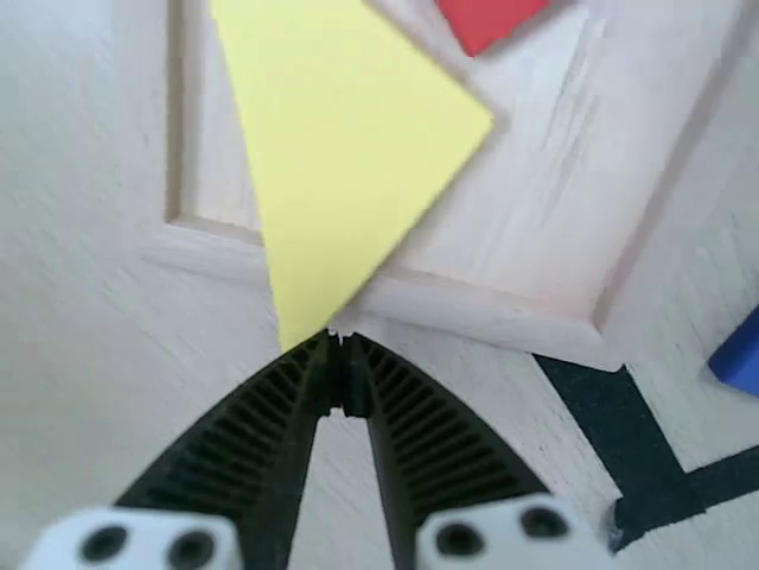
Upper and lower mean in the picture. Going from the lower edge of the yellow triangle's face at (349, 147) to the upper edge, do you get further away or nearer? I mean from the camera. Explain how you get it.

Normal (right, down, forward): (-0.05, 0.46, -0.88)
Result: nearer

